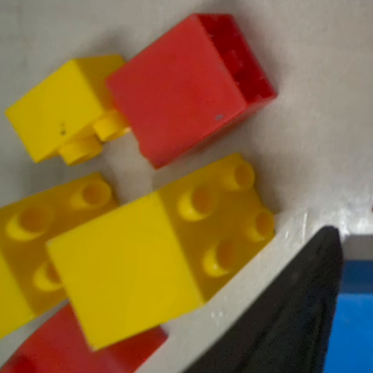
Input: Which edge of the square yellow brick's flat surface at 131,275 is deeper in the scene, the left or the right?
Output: The left edge.
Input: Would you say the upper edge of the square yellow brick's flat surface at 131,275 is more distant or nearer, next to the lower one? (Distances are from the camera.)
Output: Nearer.
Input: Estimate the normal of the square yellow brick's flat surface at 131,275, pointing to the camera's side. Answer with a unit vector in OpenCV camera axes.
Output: (-0.65, 0.34, -0.68)
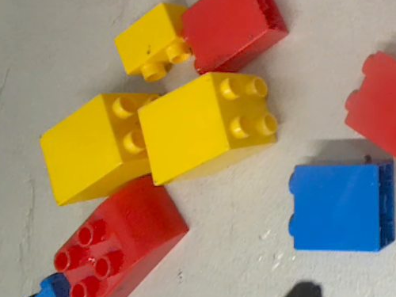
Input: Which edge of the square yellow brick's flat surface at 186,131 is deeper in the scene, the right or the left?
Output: The left edge.
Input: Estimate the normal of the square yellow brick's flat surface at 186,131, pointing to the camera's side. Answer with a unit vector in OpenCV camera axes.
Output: (-0.67, 0.06, -0.74)
